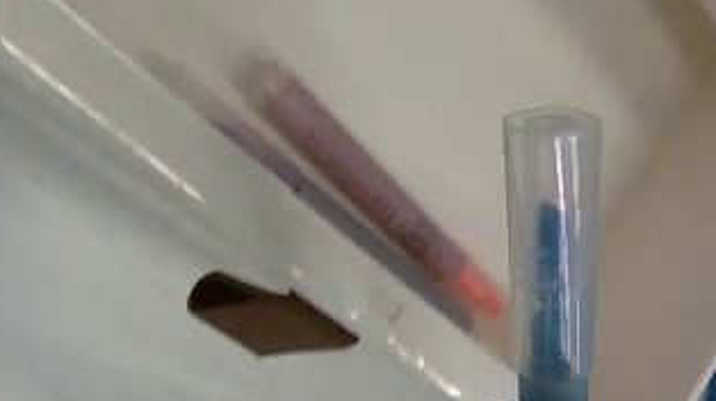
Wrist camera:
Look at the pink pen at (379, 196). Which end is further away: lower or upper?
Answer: lower
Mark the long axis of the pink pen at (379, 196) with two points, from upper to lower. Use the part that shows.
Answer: (251, 66) and (497, 314)
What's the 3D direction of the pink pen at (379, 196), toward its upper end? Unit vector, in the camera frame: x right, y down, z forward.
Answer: (-0.64, -0.64, -0.42)
